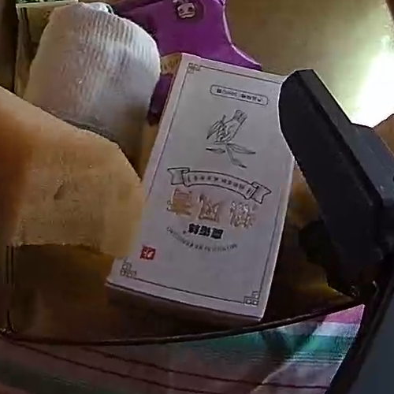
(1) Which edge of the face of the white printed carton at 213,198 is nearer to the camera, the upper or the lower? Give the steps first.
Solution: Normal (right, down, forward): x=0.14, y=-0.32, z=-0.94
Result: The lower edge
